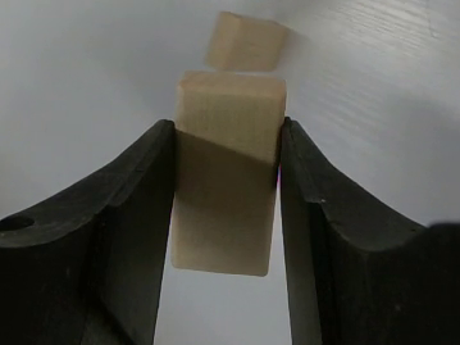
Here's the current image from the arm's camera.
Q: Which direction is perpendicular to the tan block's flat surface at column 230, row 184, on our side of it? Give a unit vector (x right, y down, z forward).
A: (-0.10, 0.46, -0.88)
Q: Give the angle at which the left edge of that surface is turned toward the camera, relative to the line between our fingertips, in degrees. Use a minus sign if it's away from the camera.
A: -3
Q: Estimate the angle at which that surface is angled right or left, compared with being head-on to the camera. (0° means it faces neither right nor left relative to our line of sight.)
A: 6 degrees left
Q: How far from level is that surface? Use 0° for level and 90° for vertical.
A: 28 degrees
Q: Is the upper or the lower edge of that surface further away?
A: lower
